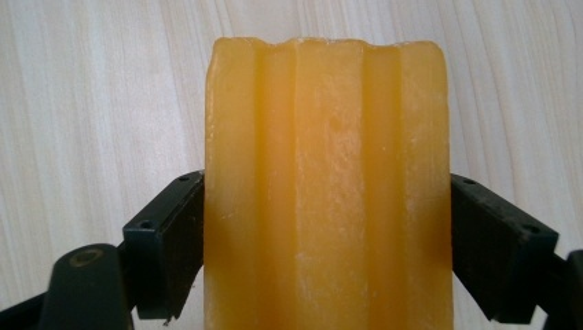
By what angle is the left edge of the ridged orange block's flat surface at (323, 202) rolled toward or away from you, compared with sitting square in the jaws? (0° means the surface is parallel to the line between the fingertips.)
away from me by 2°
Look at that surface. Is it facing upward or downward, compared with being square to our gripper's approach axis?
upward
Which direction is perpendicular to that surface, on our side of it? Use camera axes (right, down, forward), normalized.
[-0.02, -0.04, -1.00]
